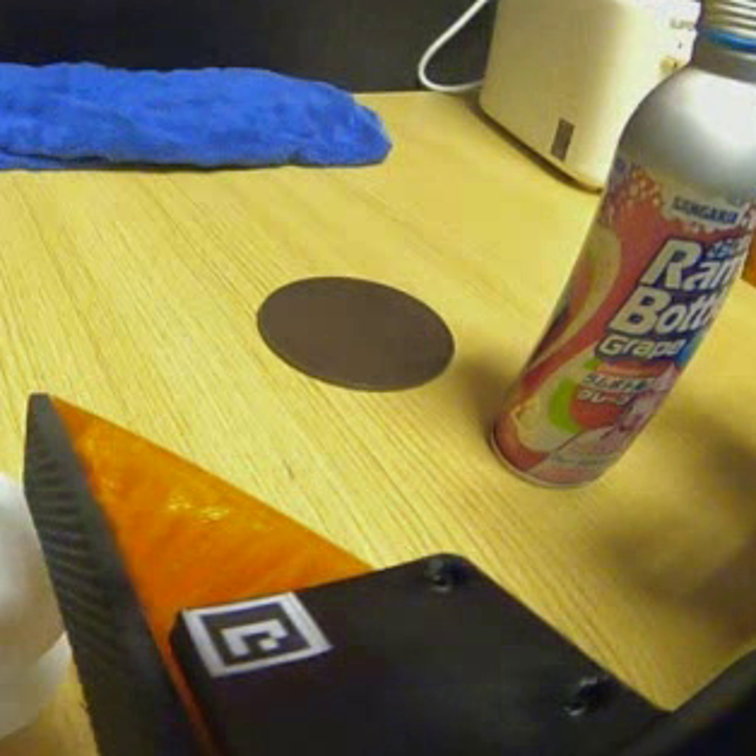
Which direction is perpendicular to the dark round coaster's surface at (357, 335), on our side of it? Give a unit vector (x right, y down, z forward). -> [0.25, -0.75, -0.61]
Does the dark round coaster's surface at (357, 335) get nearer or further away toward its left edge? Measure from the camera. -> nearer
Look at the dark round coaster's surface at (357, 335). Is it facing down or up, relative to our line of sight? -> up
